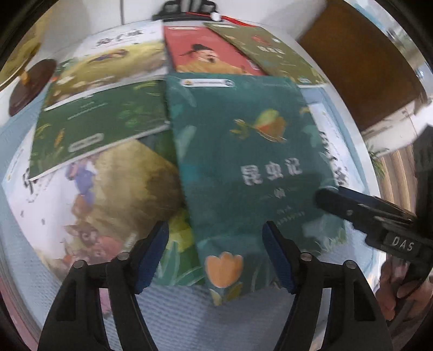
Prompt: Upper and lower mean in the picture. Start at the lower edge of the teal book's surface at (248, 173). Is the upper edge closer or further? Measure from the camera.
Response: further

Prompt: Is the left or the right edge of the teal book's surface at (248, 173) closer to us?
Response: left

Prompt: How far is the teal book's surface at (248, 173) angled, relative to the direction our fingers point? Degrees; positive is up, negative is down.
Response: 28

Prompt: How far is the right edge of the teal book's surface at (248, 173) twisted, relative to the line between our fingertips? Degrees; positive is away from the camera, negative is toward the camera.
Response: 10

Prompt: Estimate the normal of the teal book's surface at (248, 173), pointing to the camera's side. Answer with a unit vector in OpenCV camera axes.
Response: (0.21, -0.24, -0.95)

